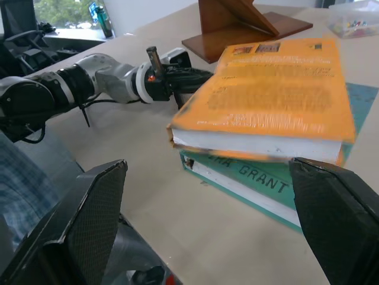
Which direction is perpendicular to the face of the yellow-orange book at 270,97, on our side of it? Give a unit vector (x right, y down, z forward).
(-0.23, -0.73, -0.64)

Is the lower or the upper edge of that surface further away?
upper

